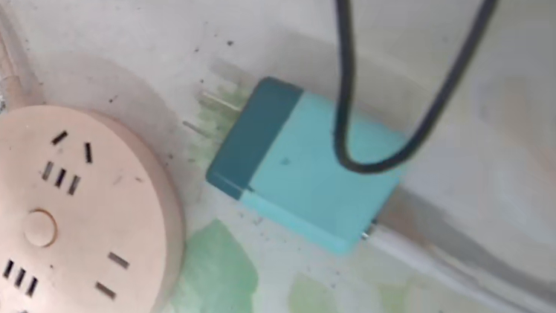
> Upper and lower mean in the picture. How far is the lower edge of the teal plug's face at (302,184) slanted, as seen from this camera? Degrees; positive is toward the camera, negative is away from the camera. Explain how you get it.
Normal (right, down, forward): x=0.00, y=0.06, z=-1.00
Result: -6
